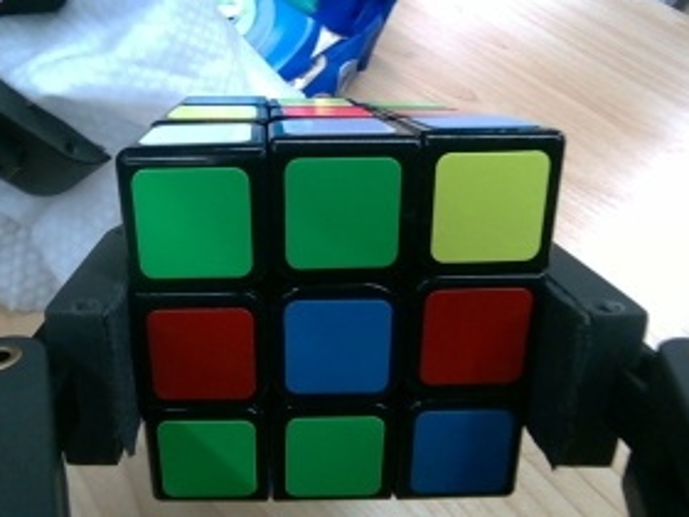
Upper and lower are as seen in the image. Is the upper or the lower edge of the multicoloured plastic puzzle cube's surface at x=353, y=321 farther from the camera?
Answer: Lower
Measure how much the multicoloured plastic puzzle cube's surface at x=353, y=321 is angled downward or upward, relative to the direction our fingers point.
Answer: Up by 2 degrees
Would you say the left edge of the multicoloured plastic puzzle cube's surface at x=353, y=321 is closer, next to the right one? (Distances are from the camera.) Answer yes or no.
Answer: Yes
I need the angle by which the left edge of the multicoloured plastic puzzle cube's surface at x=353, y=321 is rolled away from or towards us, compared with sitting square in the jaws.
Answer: Towards by 2 degrees
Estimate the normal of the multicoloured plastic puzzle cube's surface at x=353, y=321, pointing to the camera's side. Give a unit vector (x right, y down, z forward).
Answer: [0.16, 0.34, -0.93]
